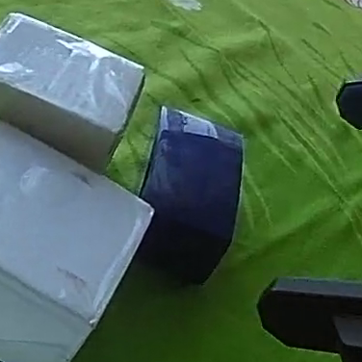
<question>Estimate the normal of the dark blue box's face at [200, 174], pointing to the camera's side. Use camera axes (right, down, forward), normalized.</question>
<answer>(0.33, -0.65, -0.68)</answer>
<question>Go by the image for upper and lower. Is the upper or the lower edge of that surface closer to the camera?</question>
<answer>the lower edge</answer>
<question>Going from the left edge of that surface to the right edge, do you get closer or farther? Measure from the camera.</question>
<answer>farther</answer>
